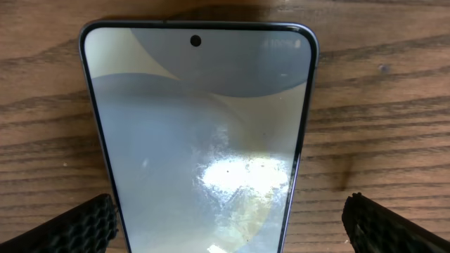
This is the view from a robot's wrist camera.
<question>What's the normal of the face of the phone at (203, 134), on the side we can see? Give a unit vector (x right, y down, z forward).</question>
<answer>x=-0.03, y=0.41, z=-0.91</answer>
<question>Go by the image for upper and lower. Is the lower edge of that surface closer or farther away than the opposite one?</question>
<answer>Farther away</answer>
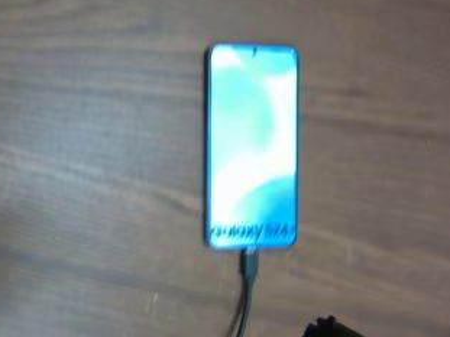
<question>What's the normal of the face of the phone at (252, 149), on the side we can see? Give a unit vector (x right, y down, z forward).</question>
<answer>x=0.45, y=0.00, z=-0.89</answer>
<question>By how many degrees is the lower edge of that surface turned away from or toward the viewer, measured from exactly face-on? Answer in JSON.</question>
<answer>{"direction": "toward", "degrees": 2}</answer>
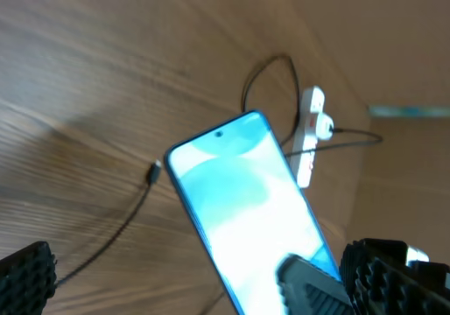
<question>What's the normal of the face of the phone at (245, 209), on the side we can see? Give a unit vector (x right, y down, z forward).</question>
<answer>x=0.42, y=-0.12, z=-0.90</answer>
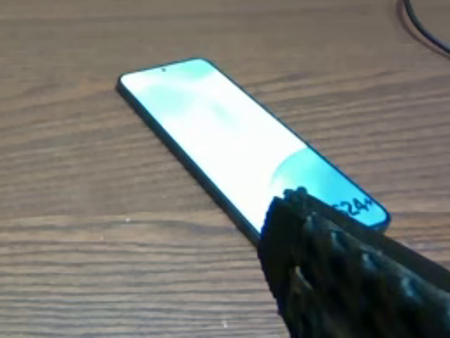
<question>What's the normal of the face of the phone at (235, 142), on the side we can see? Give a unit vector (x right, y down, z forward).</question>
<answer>x=0.23, y=-0.71, z=-0.67</answer>
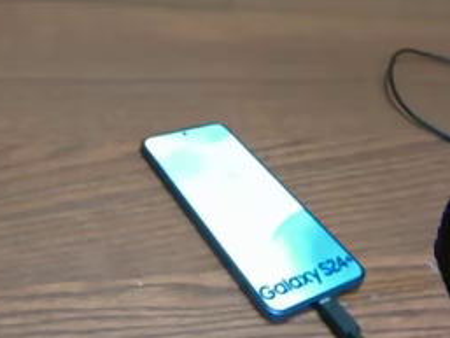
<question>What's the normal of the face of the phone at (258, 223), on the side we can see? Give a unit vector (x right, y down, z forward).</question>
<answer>x=0.20, y=-0.76, z=-0.62</answer>
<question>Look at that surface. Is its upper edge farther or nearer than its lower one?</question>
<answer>Farther</answer>
